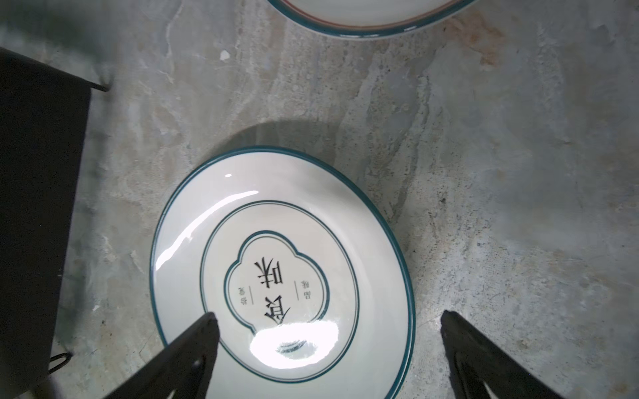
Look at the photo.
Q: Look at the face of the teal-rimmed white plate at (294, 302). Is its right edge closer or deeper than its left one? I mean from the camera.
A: closer
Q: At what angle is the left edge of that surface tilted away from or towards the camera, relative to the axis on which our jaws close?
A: 17 degrees away
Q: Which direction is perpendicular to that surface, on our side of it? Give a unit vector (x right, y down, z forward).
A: x=-0.32, y=0.05, z=-0.95
